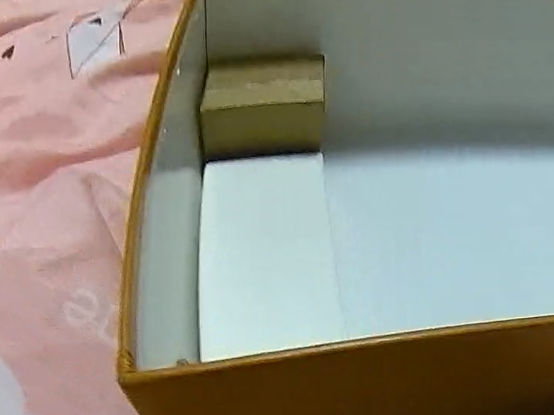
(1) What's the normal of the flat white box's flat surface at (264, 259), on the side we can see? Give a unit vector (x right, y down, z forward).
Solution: x=-0.01, y=-0.68, z=-0.74
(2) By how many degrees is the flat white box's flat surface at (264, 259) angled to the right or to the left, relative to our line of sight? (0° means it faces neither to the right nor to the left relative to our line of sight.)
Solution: 3° to the left
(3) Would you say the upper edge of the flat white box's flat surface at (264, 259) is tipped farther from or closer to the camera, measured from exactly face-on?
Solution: farther from the camera
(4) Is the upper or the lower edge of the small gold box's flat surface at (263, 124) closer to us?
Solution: the upper edge
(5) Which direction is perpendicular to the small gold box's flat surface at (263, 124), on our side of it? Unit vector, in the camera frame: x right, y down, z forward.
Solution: x=0.04, y=0.63, z=-0.78
